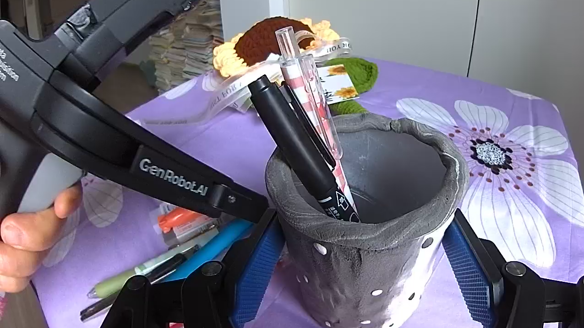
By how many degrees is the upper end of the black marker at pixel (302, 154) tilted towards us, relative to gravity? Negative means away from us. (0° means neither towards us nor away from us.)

-17

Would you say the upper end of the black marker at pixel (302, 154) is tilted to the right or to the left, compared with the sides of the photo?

Left.

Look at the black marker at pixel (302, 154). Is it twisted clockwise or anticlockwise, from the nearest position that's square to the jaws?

Anticlockwise.

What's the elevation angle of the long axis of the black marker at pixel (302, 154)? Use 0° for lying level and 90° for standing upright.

61°.

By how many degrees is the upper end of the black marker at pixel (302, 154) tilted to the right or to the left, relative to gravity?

25° left.

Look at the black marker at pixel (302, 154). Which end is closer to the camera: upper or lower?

Upper.

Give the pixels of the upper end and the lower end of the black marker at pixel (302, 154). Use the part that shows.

(257, 79) and (351, 227)

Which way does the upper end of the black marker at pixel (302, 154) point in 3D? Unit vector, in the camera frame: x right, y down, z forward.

(-0.52, -0.80, -0.30)

